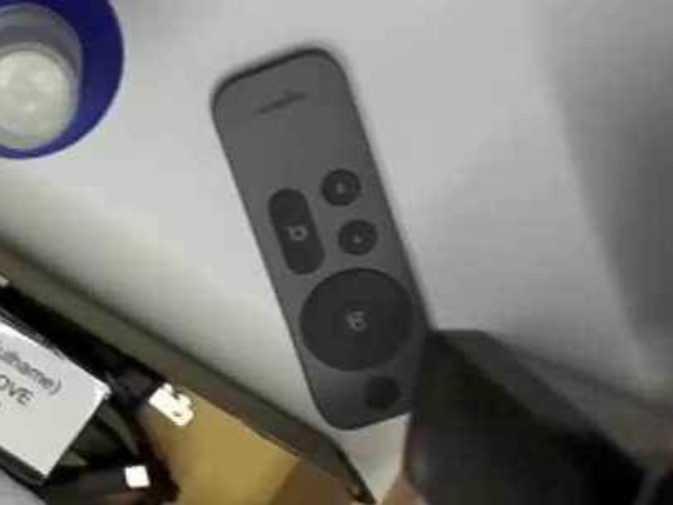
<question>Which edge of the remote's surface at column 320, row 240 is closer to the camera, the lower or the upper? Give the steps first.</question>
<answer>Normal (right, down, forward): (0.26, 0.29, -0.92)
Result: the upper edge</answer>
